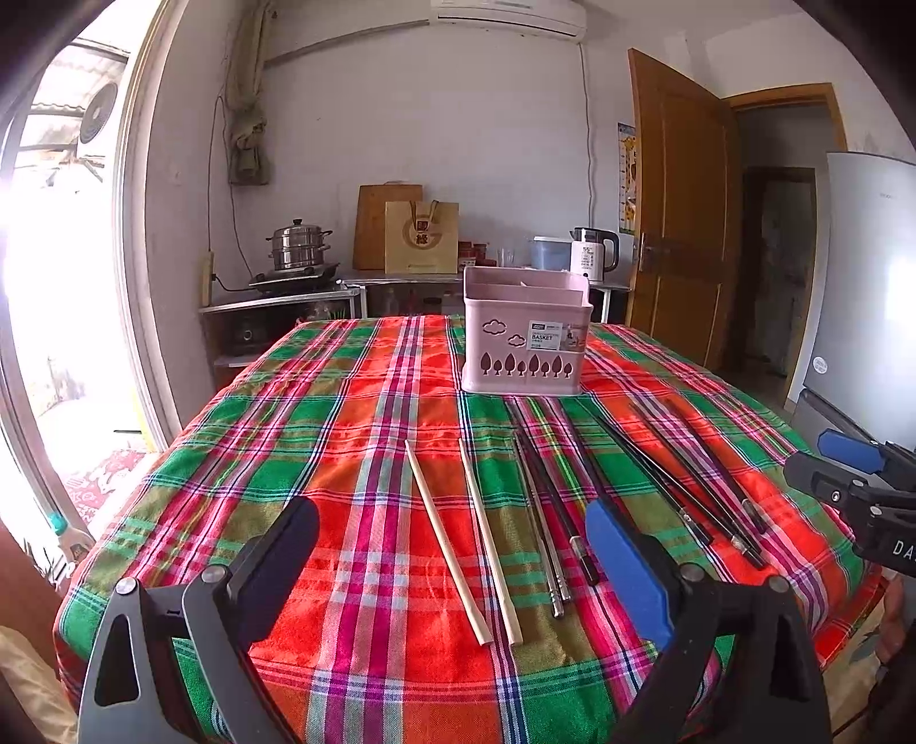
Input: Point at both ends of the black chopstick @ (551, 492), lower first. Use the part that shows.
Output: (596, 584) and (503, 400)
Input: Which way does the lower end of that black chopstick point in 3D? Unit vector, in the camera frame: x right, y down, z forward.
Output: (0.12, 0.36, -0.93)
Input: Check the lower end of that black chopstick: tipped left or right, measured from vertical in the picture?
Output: Right.
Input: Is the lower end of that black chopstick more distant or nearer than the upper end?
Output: Nearer.
